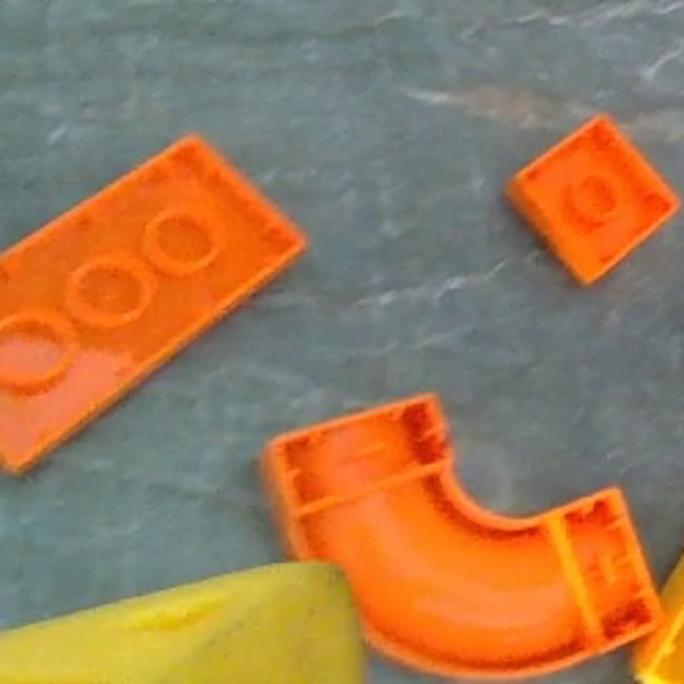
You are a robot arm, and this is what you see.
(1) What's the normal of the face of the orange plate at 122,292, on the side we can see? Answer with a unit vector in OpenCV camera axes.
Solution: [0.27, -0.19, -0.94]
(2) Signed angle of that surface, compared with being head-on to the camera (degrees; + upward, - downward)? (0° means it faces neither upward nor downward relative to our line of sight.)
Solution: 13
